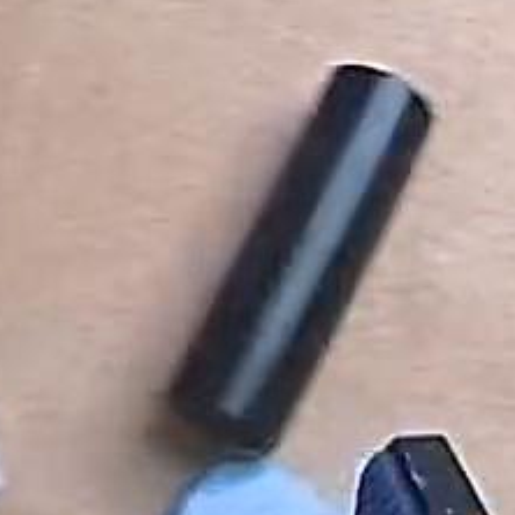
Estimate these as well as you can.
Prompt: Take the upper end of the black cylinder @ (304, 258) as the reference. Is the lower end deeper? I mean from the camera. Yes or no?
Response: no

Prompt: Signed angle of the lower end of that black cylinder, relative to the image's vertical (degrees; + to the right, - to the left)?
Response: -26

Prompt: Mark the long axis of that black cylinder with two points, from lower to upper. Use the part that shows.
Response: (212, 439) and (392, 74)

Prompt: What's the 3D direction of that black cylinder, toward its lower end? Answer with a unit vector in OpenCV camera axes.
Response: x=-0.43, y=0.86, z=-0.27

